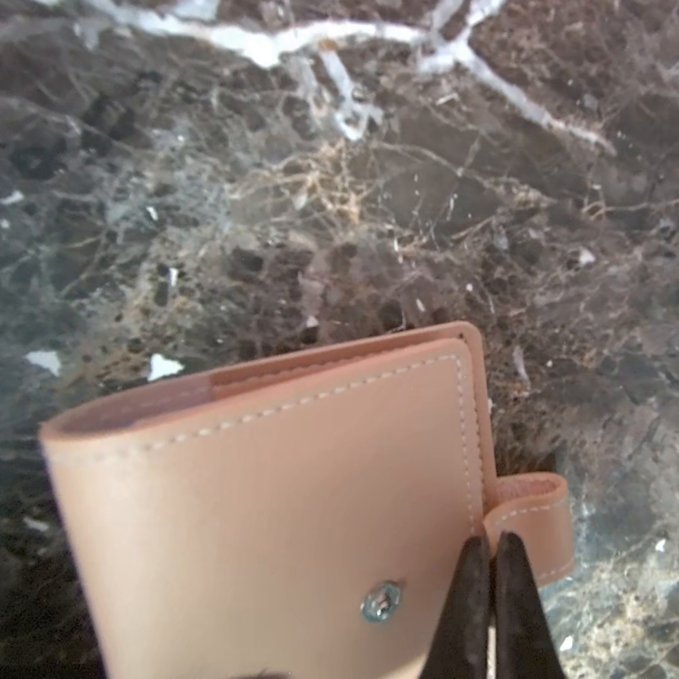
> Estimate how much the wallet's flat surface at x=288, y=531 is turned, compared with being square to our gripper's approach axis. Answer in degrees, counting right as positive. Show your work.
Normal (right, down, forward): [0.08, 0.15, -0.98]
Fingers: [0.28, -0.49, 0.82]
Result: 25
